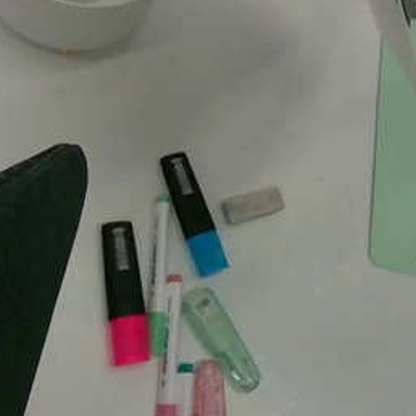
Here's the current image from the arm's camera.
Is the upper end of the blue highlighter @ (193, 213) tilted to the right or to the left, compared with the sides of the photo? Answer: To the left.
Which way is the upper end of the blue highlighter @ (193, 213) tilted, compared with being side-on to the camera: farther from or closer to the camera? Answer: Farther from the camera.
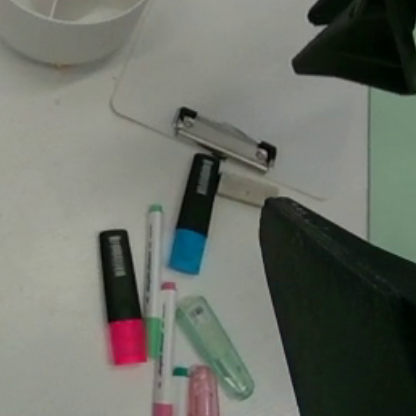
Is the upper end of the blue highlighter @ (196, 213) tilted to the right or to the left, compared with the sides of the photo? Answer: To the right.
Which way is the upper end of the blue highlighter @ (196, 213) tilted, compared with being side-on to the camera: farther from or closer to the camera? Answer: Farther from the camera.
